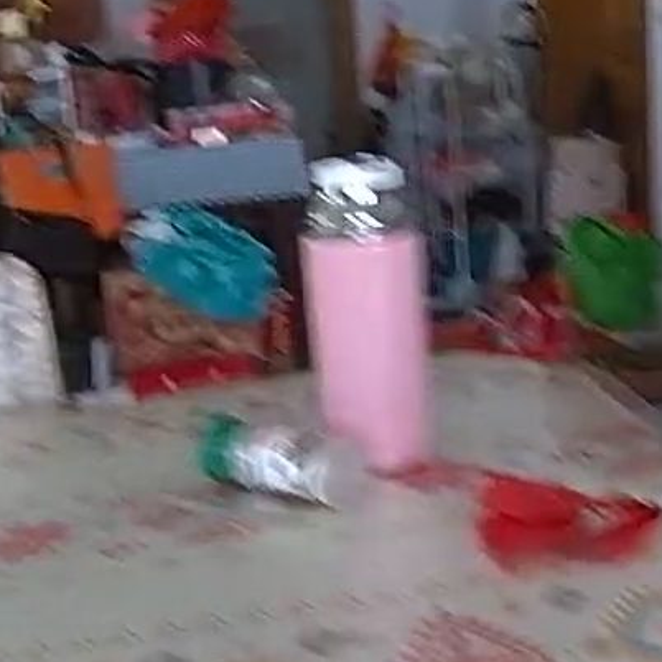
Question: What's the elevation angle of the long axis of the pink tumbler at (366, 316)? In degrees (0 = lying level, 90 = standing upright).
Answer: 85°

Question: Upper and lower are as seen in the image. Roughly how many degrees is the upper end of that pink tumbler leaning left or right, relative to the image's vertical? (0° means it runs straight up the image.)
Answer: 4° left

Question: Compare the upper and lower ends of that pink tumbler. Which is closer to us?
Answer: Upper

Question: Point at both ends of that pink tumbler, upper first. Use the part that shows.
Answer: (356, 158) and (377, 474)

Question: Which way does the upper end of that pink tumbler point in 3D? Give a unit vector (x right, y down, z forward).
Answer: (-0.08, -0.98, -0.18)

